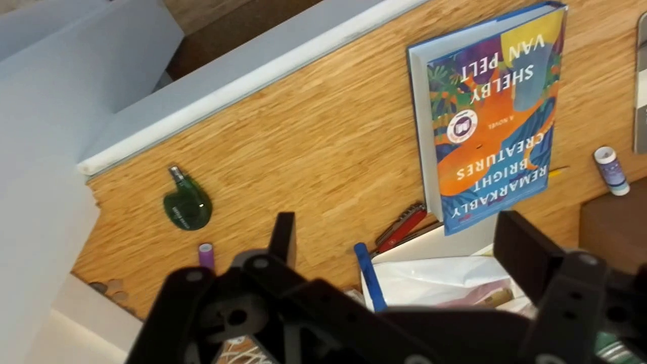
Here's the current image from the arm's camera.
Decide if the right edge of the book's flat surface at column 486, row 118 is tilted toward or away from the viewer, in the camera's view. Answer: away
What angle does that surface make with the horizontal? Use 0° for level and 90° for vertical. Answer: 5°
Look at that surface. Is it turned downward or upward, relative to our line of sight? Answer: down
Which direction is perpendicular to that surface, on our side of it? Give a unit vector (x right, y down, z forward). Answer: [0.24, 0.54, -0.81]
